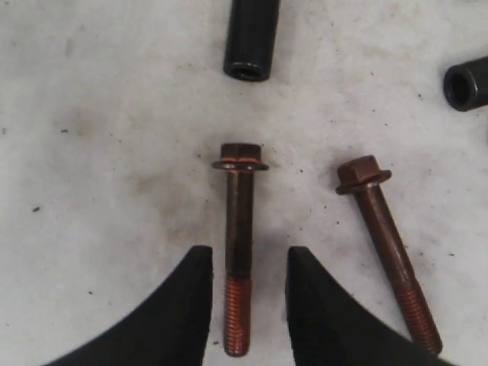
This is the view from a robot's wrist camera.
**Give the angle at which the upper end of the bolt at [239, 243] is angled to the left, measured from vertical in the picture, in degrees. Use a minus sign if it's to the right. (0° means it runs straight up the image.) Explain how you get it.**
Ends: upper [240, 143]; lower [237, 356]
Result: -1

